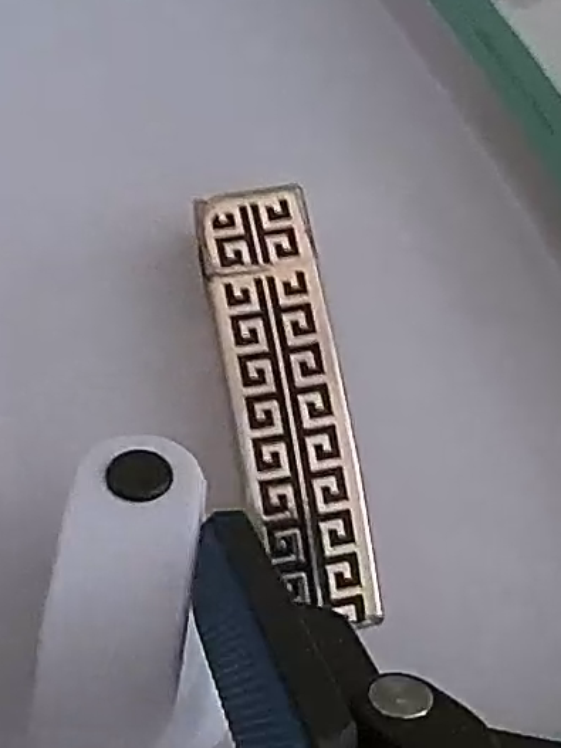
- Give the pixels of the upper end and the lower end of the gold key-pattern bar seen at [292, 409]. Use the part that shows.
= [240, 188] and [332, 632]
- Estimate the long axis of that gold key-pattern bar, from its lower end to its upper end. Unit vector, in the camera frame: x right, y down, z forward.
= [-0.21, -0.96, 0.20]
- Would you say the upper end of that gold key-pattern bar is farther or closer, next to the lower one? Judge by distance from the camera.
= Farther
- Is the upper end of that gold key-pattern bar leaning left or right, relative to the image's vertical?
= Left
